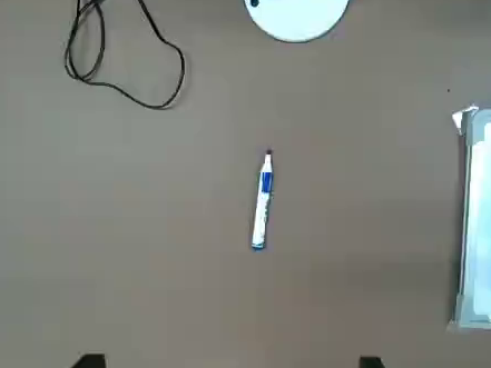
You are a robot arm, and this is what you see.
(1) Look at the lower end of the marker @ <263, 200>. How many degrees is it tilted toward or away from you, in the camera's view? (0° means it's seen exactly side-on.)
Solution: 4° away
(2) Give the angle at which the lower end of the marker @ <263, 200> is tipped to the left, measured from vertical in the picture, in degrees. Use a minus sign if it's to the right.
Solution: 7
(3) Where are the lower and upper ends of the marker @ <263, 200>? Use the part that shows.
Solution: <257, 249> and <269, 150>
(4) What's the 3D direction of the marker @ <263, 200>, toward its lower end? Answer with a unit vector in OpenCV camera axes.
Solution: [-0.12, 0.99, 0.04]
